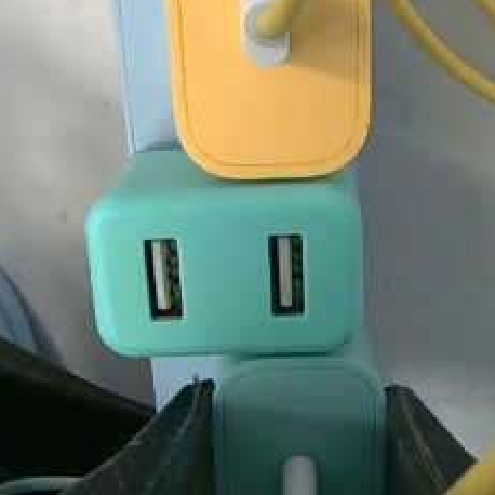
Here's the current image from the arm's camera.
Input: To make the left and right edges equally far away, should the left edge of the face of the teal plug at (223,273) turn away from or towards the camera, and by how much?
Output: turn it 5° towards the camera
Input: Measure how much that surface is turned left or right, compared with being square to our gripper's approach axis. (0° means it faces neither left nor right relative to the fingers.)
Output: 1° right
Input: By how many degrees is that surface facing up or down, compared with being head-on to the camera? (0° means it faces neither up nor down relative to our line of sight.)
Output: 16° down
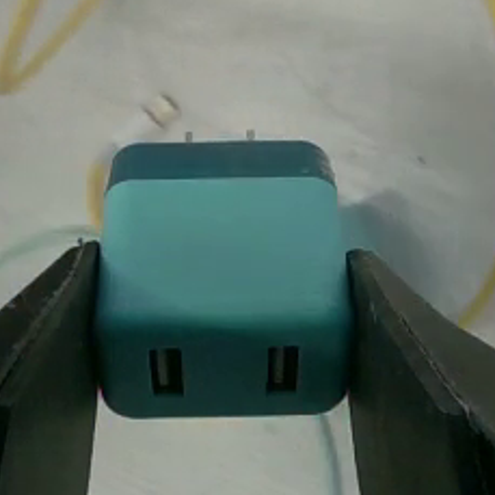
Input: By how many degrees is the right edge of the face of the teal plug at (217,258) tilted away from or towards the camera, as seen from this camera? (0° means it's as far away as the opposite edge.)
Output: 0°
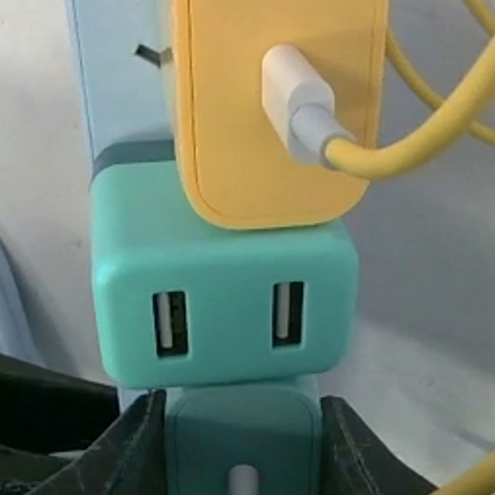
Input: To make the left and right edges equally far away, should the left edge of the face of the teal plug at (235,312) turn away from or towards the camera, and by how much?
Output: turn it 4° away from the camera
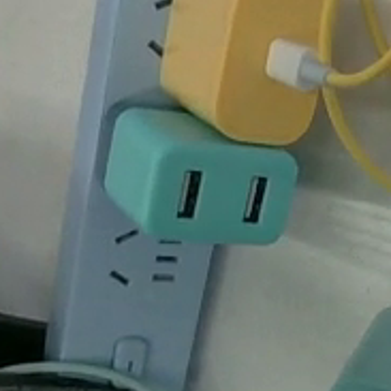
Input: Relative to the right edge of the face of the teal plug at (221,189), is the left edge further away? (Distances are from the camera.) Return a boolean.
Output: false
